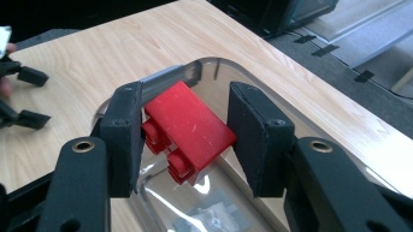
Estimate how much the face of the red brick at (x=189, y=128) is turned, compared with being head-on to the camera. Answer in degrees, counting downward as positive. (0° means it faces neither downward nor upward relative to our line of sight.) -29
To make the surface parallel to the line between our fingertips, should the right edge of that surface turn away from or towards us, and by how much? Turn it towards us by 3 degrees
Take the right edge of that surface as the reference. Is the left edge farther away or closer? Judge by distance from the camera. Closer
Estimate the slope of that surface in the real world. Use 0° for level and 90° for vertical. 6 degrees
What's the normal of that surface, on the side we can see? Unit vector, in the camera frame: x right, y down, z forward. (0.18, -0.51, -0.84)
